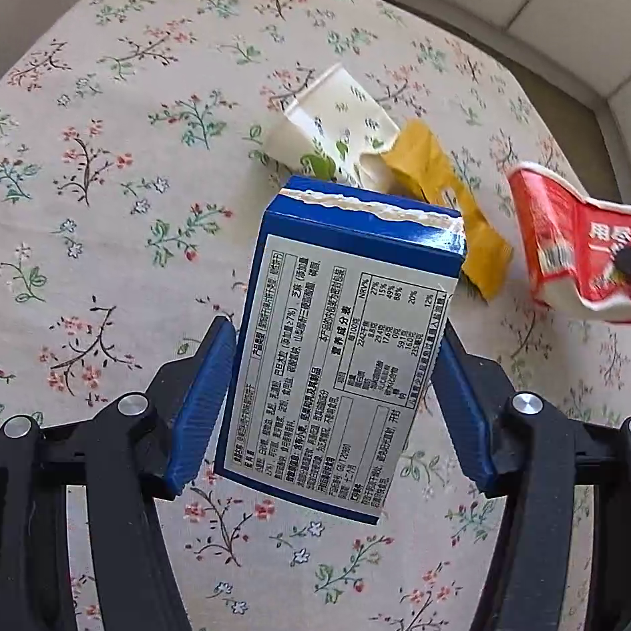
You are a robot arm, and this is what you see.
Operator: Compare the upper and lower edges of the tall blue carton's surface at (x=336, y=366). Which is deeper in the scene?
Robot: lower
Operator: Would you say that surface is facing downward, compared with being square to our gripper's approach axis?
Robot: no
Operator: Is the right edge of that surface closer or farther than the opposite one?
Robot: closer
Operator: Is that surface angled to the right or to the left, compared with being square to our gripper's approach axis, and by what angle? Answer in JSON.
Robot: {"direction": "left", "degrees": 12}
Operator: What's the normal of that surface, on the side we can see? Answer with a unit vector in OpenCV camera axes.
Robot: x=-0.23, y=0.16, z=-0.96
